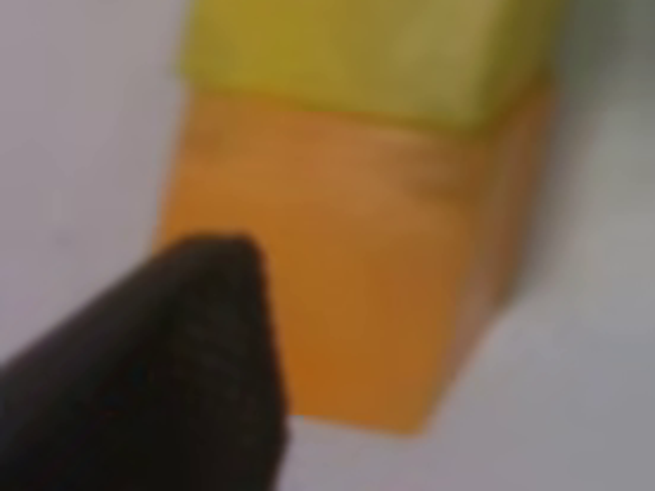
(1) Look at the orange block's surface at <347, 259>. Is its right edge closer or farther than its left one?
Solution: Closer
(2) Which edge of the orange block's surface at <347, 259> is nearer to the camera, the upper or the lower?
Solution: Upper
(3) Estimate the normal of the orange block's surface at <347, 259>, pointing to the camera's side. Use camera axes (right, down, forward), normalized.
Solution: x=-0.29, y=0.24, z=-0.93
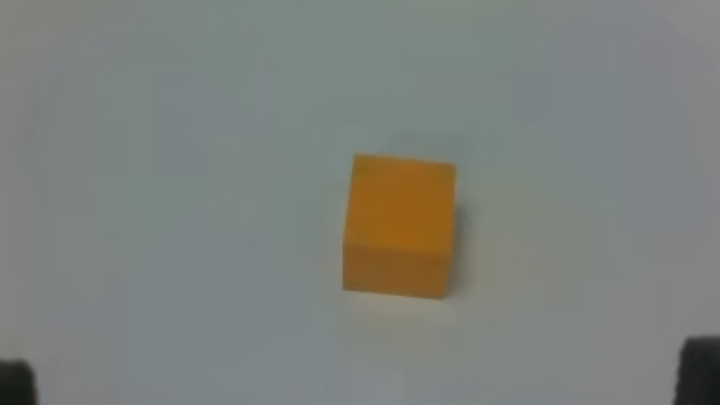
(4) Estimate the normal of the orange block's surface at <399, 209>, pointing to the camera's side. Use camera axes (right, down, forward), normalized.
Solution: x=0.04, y=-0.49, z=-0.87
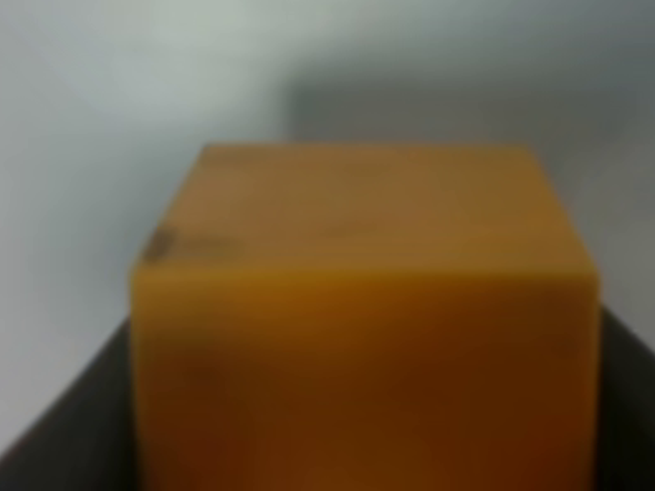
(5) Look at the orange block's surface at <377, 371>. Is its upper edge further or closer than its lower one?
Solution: Closer
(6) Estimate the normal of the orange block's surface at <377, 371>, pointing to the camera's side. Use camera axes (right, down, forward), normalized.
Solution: x=-0.01, y=0.35, z=-0.94
